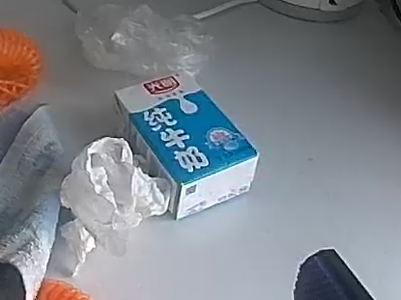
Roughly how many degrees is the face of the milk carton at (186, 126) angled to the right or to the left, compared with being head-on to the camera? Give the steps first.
Normal (right, down, forward): [0.10, -0.69, -0.71]
Result: Right by 7 degrees
